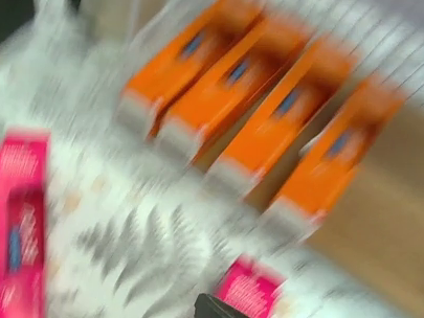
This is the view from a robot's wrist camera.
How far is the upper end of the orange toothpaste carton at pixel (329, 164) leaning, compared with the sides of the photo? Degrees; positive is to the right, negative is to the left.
33
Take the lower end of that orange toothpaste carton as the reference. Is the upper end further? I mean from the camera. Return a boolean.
True
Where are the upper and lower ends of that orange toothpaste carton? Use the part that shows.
(385, 80) and (283, 235)
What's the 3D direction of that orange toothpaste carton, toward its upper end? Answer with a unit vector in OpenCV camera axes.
[0.48, -0.60, 0.64]
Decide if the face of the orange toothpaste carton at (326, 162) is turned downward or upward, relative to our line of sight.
Up
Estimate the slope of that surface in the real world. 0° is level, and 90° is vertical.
2°
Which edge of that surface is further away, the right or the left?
Right
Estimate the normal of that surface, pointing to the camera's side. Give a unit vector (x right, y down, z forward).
[0.30, -0.56, -0.77]
